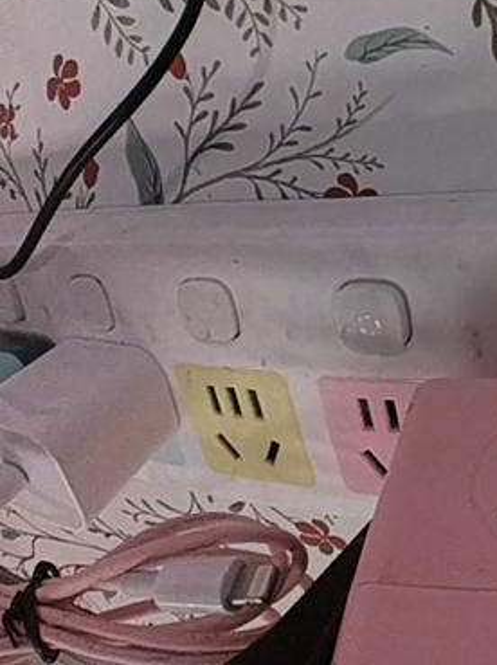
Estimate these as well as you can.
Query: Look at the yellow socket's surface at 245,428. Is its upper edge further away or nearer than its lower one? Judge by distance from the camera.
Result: nearer
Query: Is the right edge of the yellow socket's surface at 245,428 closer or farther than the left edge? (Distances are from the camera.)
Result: closer
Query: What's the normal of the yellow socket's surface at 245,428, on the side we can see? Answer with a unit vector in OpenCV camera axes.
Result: (-0.51, 0.45, -0.74)
